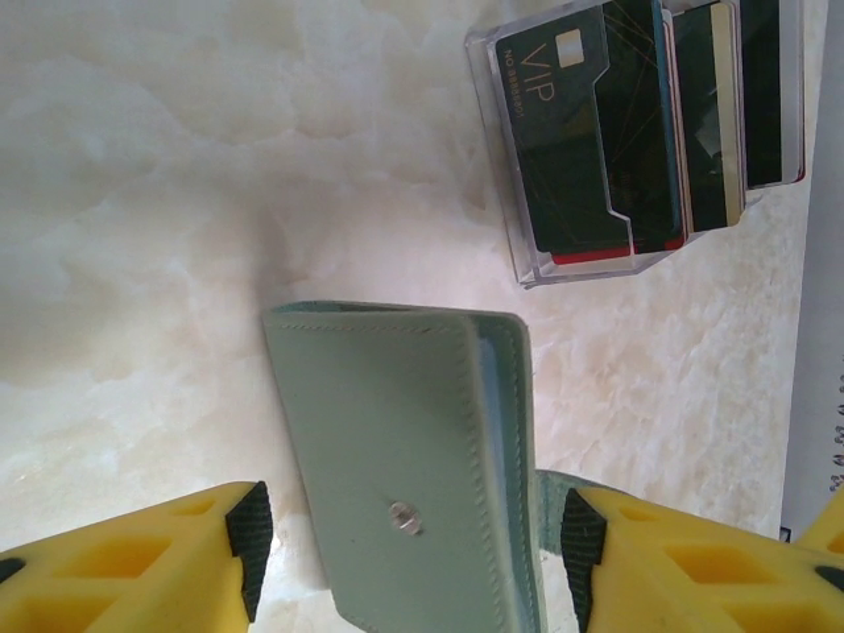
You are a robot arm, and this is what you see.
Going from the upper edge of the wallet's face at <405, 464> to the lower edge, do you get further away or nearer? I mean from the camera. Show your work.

Normal (right, down, forward): (-0.59, 0.29, -0.75)
Result: Further away.

